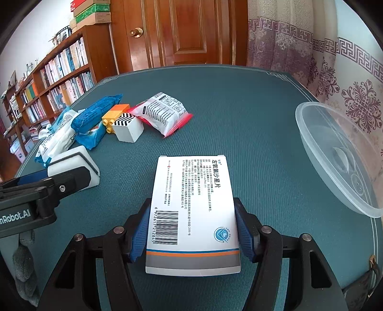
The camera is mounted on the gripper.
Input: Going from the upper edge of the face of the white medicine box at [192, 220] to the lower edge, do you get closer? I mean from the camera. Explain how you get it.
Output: Normal (right, down, forward): x=-0.02, y=-0.66, z=-0.75
Result: Yes
